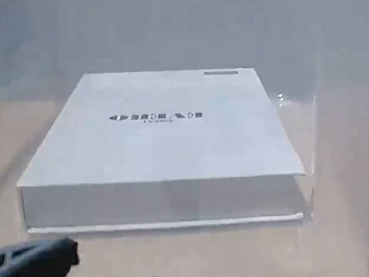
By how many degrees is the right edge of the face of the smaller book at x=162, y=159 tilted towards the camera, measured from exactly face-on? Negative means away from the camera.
8
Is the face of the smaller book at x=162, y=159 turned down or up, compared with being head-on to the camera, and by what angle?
26 degrees down.
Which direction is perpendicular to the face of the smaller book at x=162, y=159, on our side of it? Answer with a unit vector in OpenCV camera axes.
[-0.09, 0.40, -0.91]
